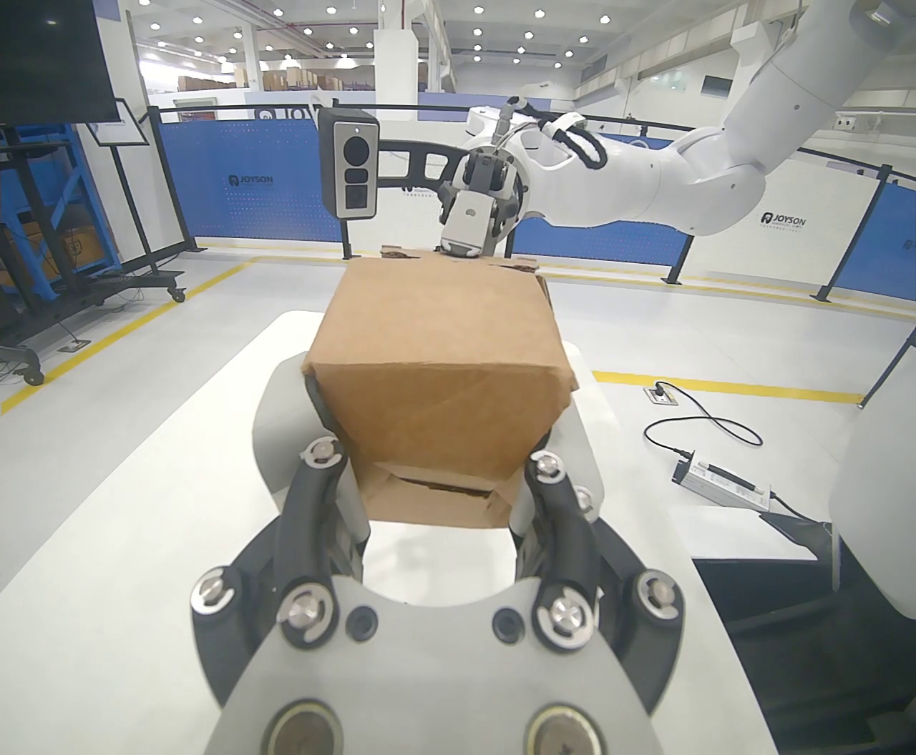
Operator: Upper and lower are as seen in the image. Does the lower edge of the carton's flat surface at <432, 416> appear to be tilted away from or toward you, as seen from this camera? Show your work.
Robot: Normal (right, down, forward): (-0.01, 0.53, -0.85)
Result: Away.
